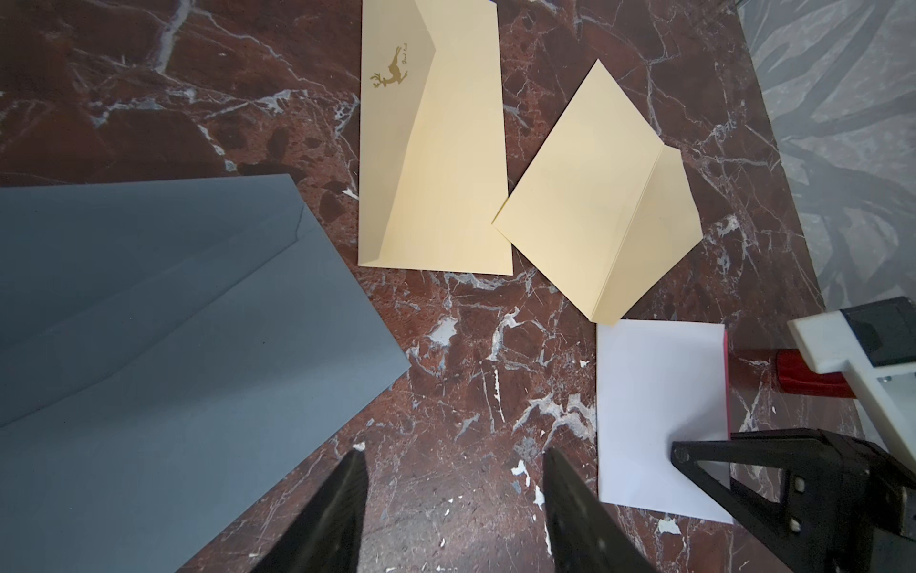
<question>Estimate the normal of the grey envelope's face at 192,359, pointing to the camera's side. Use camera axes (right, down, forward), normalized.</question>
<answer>[0.41, -0.16, -0.90]</answer>
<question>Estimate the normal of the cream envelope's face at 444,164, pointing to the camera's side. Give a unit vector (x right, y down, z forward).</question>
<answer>[0.42, -0.17, -0.89]</answer>
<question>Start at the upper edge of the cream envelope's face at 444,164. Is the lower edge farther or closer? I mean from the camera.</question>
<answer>closer</answer>
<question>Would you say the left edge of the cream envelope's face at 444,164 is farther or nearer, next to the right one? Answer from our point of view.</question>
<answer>nearer</answer>
